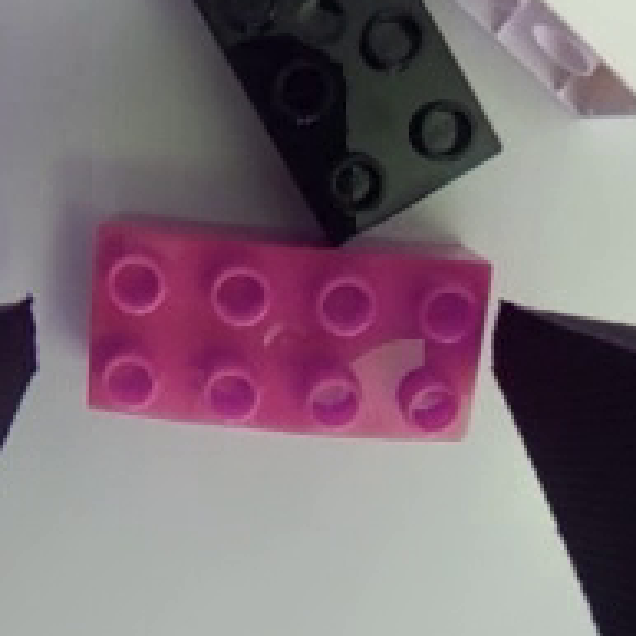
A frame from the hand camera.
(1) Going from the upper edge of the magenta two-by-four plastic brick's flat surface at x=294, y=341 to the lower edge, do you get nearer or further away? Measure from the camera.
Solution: Further away.
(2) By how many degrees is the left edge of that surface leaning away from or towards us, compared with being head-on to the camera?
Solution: 3 deg towards us.
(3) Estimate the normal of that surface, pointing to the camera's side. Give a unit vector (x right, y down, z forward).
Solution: (0.08, 0.17, -0.98)
